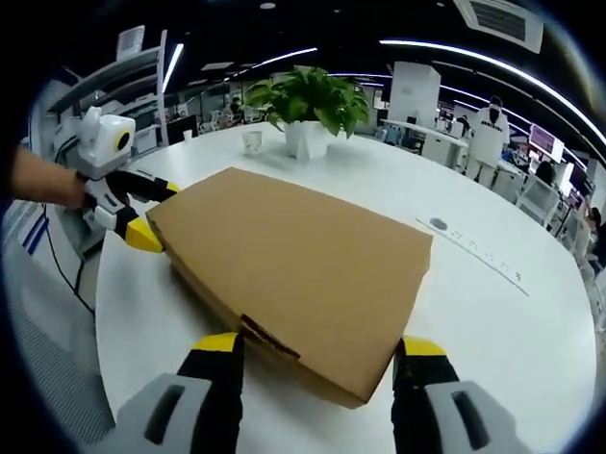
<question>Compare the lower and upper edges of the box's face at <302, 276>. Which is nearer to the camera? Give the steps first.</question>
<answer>Normal (right, down, forward): (-0.02, -0.80, -0.60)
Result: the lower edge</answer>
